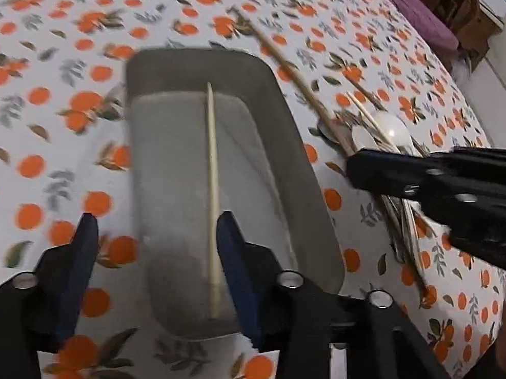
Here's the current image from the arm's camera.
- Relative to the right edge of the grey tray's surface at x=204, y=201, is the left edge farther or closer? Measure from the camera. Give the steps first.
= Normal (right, down, forward): x=0.36, y=-0.43, z=-0.83
Result: Closer.
